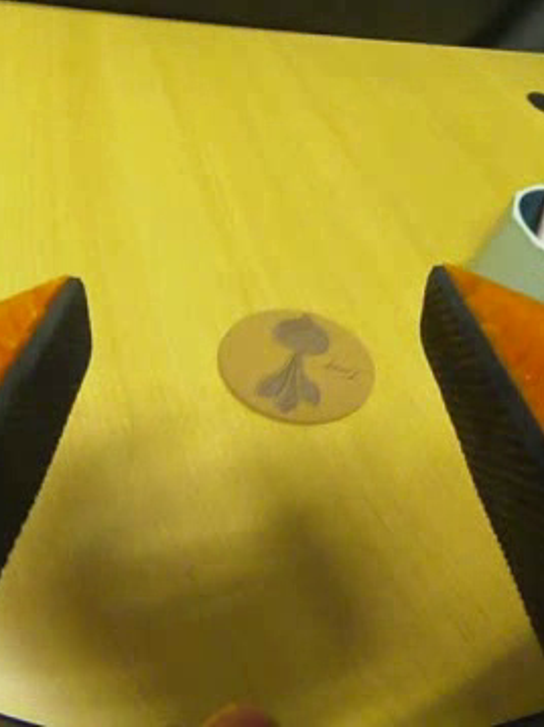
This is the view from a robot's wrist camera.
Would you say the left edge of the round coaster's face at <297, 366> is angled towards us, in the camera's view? yes
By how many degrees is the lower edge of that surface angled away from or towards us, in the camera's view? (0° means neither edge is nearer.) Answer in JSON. {"direction": "towards", "degrees": 33}
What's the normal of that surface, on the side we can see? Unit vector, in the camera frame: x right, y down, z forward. (0.31, -0.51, -0.80)
